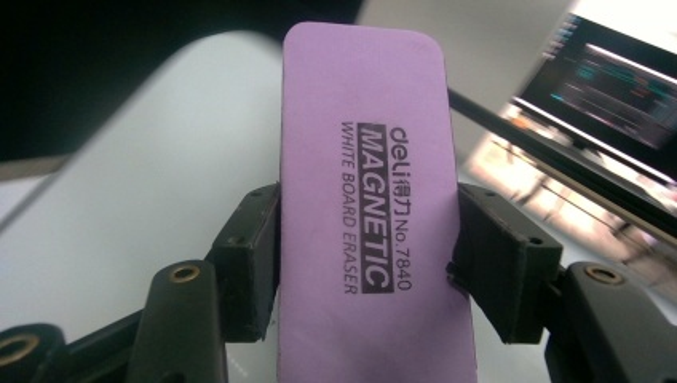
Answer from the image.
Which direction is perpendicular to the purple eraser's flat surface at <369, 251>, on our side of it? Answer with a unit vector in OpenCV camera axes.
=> (0.09, -0.19, -0.98)
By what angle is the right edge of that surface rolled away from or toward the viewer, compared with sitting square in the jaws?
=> away by 5 degrees
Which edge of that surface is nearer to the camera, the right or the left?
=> left
